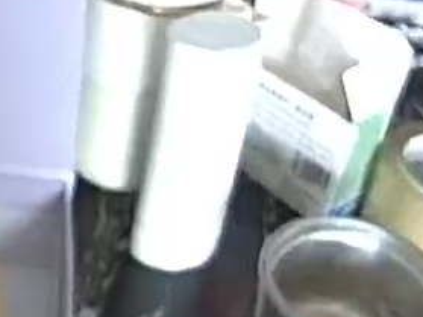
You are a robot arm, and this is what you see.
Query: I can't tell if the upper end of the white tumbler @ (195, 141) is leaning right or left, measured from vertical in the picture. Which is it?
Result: right
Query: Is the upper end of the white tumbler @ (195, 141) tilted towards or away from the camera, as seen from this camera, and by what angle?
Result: towards the camera by 31°
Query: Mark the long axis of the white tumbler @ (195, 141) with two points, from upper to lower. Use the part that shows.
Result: (219, 8) and (168, 272)
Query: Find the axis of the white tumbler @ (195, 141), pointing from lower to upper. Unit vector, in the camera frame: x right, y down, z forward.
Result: (0.18, -0.83, -0.52)
